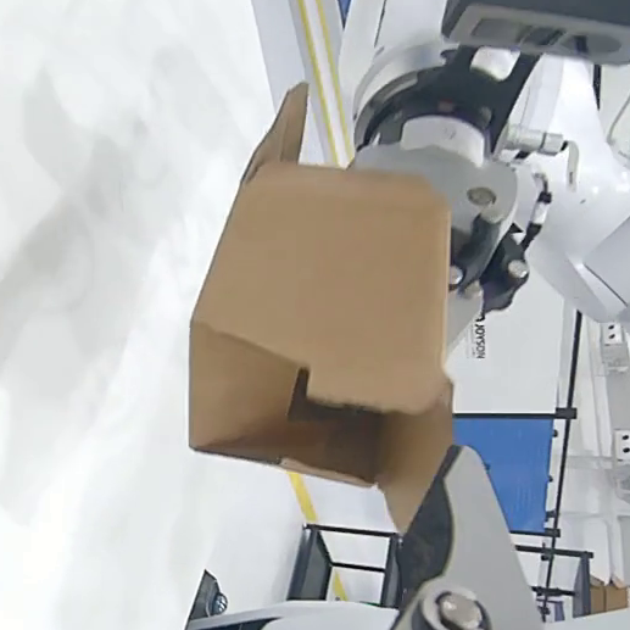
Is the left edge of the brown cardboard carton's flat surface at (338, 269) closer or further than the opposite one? closer
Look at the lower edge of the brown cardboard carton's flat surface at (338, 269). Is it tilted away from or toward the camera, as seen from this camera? toward
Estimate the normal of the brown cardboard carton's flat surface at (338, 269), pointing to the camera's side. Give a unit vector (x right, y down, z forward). x=0.17, y=-0.70, z=-0.69
